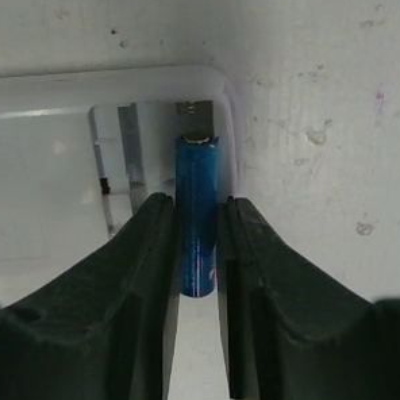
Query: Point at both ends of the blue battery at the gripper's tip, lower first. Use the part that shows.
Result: [200, 296] and [194, 133]
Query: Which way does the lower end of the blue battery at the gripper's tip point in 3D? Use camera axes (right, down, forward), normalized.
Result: (0.03, 0.87, 0.48)
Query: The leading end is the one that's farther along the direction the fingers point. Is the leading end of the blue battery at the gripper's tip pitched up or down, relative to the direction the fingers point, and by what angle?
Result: 63 deg up.
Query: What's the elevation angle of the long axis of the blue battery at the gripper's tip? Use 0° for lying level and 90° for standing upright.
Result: 8 deg.
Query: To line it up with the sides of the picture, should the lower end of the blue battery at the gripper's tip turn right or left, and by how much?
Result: Turn it 2 deg left.
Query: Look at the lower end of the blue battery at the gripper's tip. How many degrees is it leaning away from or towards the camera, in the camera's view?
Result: 31 deg away from the camera.
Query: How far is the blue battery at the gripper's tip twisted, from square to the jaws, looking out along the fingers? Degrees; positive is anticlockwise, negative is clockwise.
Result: 2
